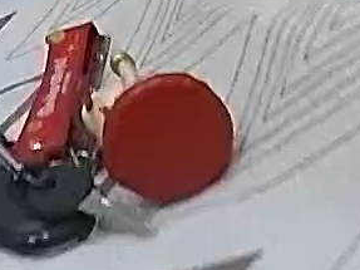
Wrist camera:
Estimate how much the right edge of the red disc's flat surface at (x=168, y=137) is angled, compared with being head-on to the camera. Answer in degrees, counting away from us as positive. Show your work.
Normal (right, down, forward): x=0.16, y=0.15, z=-0.98
Result: 8
